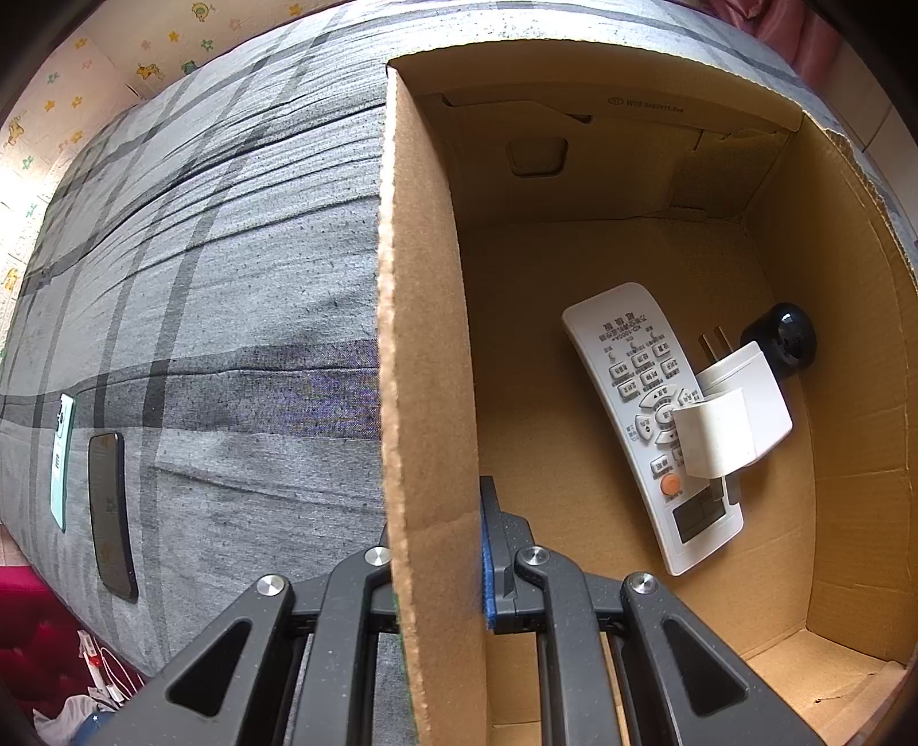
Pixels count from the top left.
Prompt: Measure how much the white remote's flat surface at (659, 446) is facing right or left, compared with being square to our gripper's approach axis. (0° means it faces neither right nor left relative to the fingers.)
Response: left by 9 degrees

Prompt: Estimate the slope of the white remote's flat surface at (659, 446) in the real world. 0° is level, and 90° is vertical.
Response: 6 degrees

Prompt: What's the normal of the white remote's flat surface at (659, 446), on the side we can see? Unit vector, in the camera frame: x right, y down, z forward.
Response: x=-0.11, y=-0.19, z=-0.98

